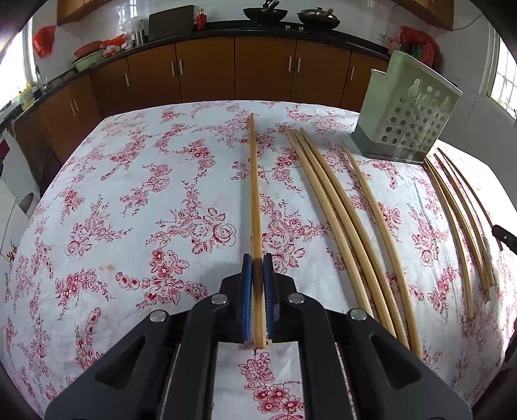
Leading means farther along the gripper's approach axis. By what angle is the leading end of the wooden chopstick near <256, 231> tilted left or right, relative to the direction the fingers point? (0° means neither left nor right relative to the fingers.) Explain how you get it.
Ends: upper <252, 113>; lower <260, 348>
Axis, lower to upper (right, down, forward): (-0.04, -0.78, 0.62)
Fingers: (-0.01, -0.27, 0.96)
Result: Left by 2°.
